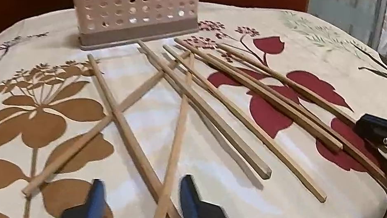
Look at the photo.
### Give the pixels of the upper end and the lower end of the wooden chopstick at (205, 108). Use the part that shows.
(137, 42) and (269, 178)

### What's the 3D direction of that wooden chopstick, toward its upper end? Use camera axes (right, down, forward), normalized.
x=-0.50, y=-0.54, z=0.67

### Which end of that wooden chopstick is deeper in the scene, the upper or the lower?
upper

